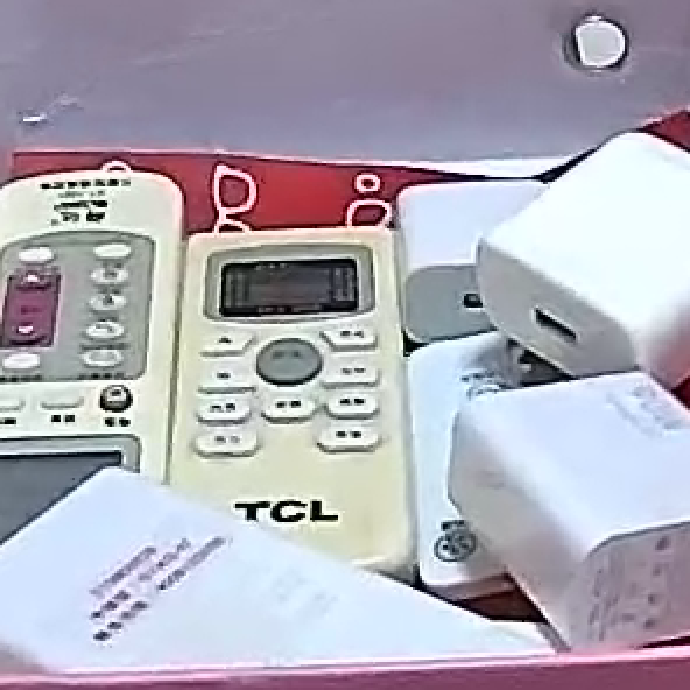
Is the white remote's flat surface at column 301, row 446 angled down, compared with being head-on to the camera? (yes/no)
No
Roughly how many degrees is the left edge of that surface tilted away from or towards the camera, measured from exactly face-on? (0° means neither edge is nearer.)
Away from the camera by 5°
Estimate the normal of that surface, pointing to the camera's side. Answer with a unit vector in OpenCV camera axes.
[-0.04, -0.76, -0.65]
